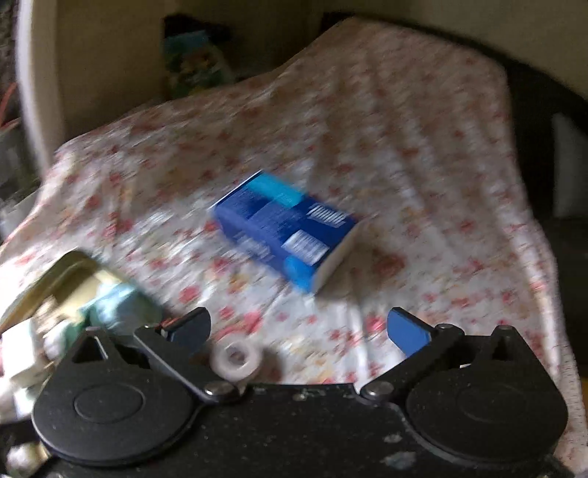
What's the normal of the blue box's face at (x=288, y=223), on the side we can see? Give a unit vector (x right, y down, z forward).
[0.00, -0.63, -0.78]

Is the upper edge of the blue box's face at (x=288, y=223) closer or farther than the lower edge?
farther

